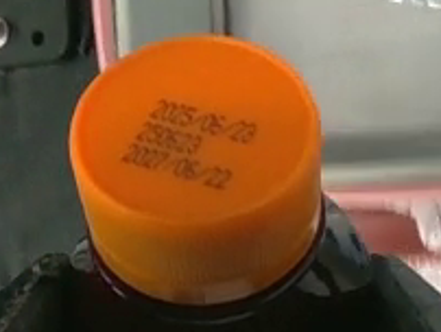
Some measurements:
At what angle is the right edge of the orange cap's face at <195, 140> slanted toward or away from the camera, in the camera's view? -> 5° toward the camera.
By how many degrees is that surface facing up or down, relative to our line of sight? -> 36° up.
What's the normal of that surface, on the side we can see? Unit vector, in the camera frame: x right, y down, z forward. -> x=-0.06, y=-0.57, z=-0.82
